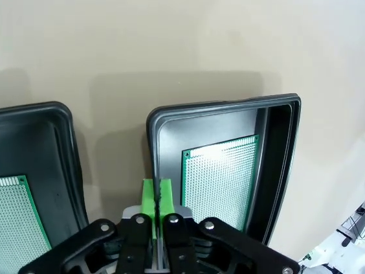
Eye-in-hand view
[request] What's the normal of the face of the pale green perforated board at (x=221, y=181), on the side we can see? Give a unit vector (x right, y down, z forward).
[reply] (0.41, 0.33, -0.85)
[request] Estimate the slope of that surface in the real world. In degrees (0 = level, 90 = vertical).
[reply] 2°
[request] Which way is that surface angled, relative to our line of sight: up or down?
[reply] down
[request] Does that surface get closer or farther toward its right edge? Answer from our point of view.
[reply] farther
